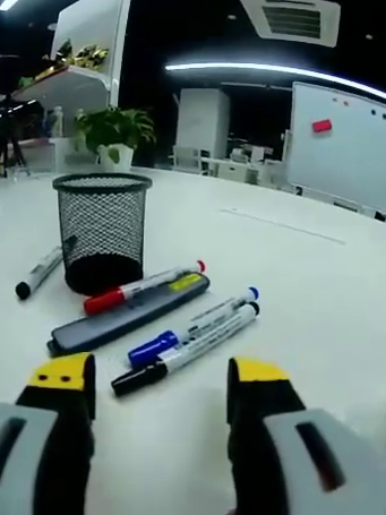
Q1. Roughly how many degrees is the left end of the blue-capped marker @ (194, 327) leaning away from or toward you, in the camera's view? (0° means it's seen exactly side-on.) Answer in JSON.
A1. {"direction": "toward", "degrees": 38}

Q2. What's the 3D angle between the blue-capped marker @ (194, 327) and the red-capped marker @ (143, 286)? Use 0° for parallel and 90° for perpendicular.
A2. 2°

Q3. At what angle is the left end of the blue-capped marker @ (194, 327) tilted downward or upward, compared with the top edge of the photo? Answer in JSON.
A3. {"direction": "down", "degrees": 29}

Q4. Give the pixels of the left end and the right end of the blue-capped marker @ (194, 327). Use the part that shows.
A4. (128, 360) and (257, 290)

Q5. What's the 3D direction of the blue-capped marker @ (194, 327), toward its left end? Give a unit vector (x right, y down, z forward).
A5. (-0.73, 0.24, -0.65)

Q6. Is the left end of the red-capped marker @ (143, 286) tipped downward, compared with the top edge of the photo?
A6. yes

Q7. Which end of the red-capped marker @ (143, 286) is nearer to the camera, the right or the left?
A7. left

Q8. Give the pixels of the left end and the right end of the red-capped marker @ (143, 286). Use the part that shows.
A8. (84, 308) and (203, 261)

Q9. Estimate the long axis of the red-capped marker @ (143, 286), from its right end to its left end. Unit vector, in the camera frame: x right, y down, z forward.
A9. (-0.70, 0.27, -0.66)

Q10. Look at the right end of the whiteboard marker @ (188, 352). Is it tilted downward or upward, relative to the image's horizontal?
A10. up

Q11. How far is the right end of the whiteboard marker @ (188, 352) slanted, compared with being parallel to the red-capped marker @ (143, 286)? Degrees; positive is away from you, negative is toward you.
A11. 2

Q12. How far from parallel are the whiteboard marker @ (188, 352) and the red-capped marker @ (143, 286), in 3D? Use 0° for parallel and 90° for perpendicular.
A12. 3°

